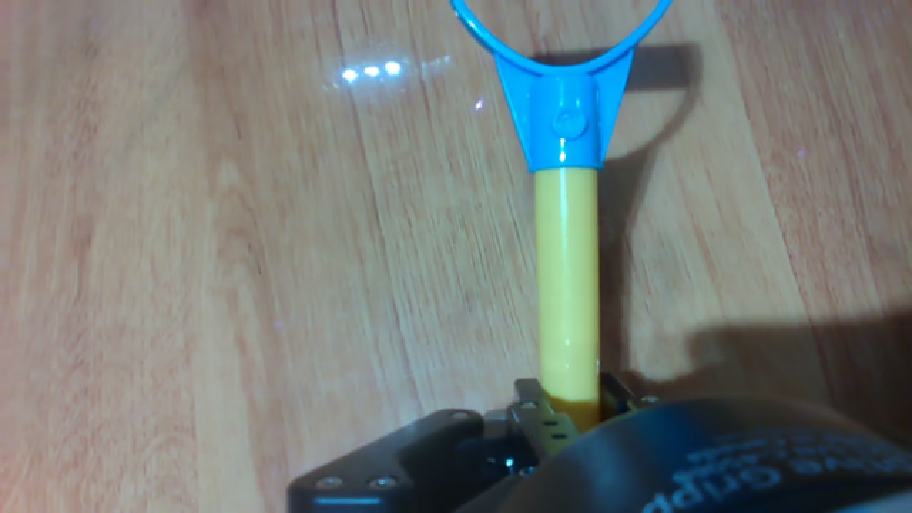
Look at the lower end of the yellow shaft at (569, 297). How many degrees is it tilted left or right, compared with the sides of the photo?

0°

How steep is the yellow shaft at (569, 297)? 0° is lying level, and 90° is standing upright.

14°

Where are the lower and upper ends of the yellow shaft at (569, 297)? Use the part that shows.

(568, 430) and (570, 168)

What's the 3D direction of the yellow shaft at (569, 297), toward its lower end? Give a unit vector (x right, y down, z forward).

x=-0.01, y=1.00, z=-0.02

